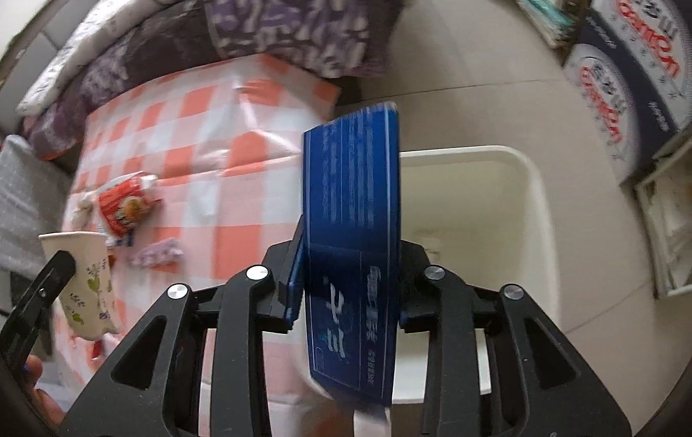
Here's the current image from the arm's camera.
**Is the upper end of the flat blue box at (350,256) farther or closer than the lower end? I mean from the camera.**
Closer.

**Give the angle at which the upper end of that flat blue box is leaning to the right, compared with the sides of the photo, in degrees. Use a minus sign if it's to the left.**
0

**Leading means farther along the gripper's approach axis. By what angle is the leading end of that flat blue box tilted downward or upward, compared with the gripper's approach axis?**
67 degrees up.

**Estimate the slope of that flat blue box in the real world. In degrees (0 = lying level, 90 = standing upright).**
19 degrees.

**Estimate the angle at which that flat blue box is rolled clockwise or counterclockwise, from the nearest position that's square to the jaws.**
0 degrees.

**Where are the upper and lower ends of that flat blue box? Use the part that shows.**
(351,102) and (348,406)

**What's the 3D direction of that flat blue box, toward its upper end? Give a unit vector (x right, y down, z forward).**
[0.01, -1.00, -0.08]

